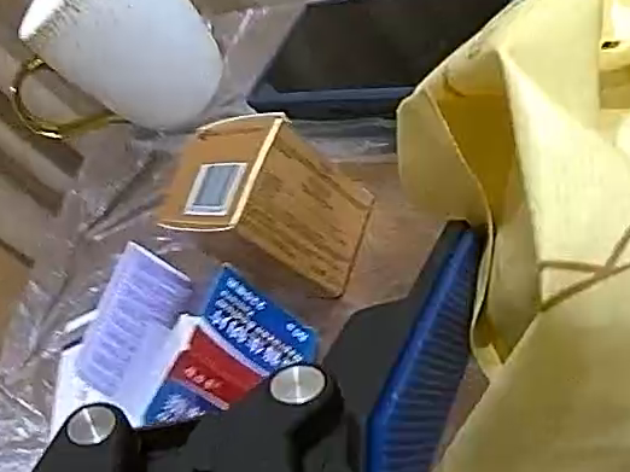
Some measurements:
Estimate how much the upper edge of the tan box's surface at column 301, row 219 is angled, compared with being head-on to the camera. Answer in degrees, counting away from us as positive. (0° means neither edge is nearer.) -1
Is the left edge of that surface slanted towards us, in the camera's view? yes
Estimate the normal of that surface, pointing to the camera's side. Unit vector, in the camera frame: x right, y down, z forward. (0.60, 0.03, -0.80)
